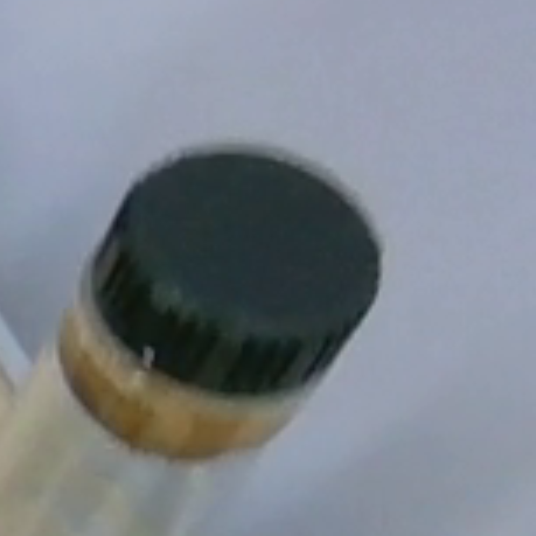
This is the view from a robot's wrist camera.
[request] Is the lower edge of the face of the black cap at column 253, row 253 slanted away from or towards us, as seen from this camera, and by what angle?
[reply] Towards by 39°
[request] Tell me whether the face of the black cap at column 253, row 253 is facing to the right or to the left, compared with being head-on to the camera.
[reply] Right
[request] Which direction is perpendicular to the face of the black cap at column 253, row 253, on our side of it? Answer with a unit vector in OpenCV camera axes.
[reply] x=0.34, y=-0.59, z=-0.73
